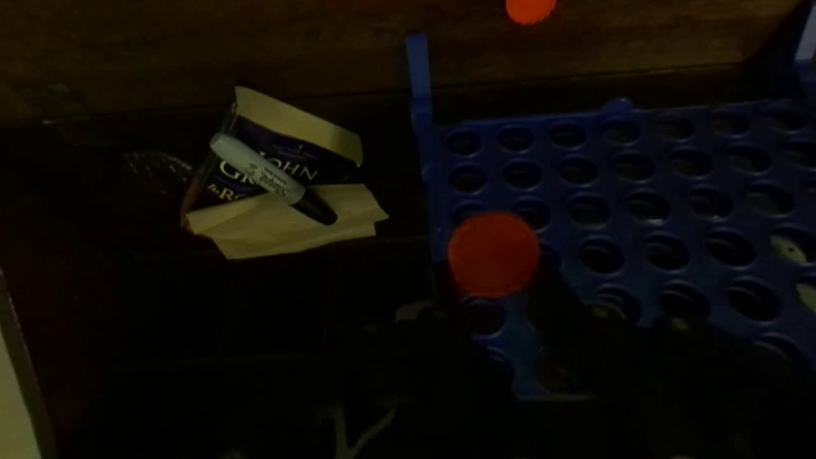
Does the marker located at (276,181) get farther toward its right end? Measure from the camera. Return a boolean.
True
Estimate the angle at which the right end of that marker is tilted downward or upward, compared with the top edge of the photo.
34 deg downward.
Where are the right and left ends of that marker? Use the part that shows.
(335,221) and (212,137)
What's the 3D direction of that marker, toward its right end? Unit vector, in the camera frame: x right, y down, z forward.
x=0.54, y=0.44, z=0.72
